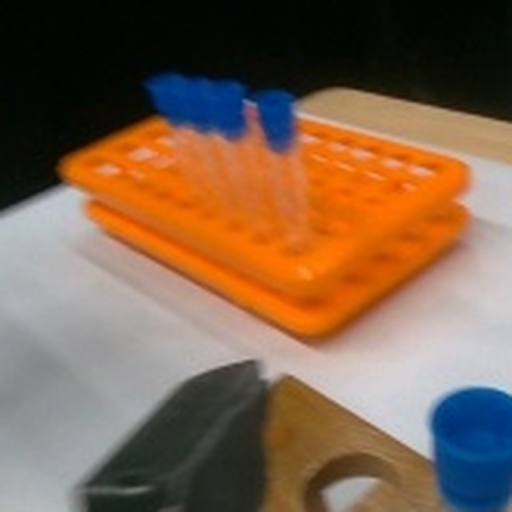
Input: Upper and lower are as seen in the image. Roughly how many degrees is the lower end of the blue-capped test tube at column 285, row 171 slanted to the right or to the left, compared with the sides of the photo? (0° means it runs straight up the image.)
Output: 8° right
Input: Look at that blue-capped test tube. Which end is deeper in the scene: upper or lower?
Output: Lower
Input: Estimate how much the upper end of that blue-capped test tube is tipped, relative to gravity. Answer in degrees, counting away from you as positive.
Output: -10
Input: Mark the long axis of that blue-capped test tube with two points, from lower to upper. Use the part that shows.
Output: column 296, row 247 and column 273, row 90
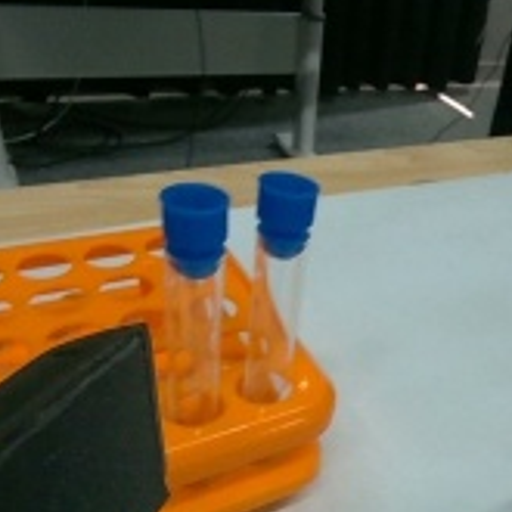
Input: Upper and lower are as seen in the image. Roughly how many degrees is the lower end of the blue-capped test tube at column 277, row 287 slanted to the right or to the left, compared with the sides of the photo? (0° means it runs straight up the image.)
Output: 6° left
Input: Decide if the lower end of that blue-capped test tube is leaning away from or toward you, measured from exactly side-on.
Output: Away
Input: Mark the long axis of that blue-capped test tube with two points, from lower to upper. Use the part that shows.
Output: column 266, row 402 and column 289, row 172
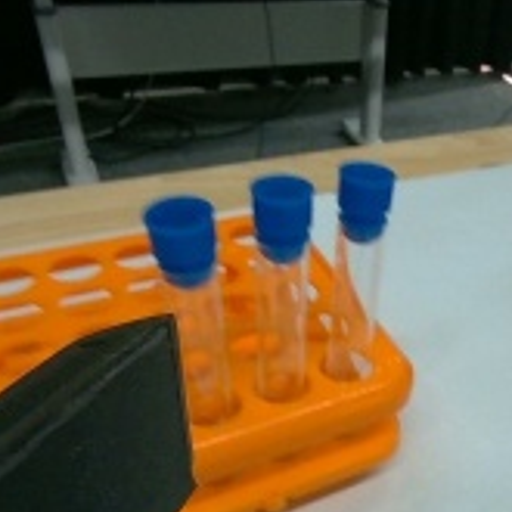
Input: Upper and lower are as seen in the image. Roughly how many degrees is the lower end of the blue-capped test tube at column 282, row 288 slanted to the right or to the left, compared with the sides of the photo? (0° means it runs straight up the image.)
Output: 1° right
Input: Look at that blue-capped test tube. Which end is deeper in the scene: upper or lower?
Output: Lower
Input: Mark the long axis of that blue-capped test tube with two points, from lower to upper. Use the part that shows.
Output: column 283, row 401 and column 281, row 174
